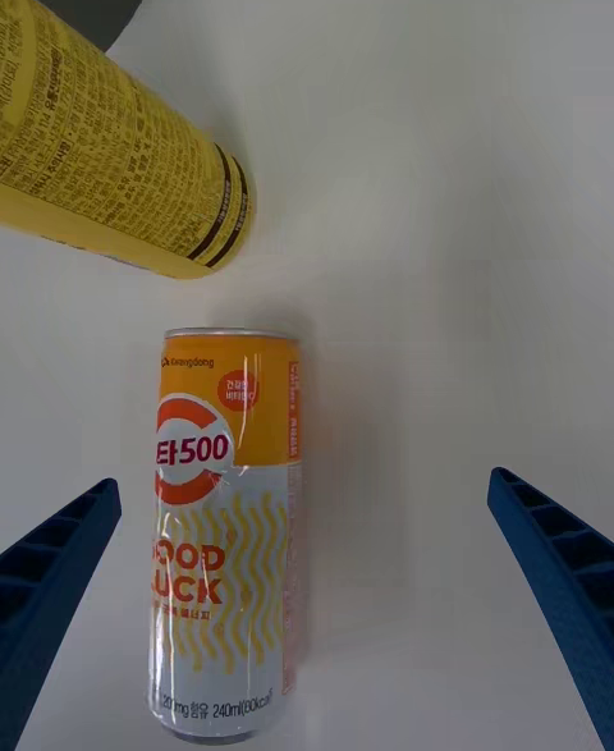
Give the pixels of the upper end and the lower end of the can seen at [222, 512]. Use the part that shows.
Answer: [218, 329] and [228, 742]
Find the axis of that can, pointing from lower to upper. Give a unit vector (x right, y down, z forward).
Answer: x=-0.04, y=-1.00, z=0.03
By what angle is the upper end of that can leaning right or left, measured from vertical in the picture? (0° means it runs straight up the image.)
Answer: Left by 1 degree
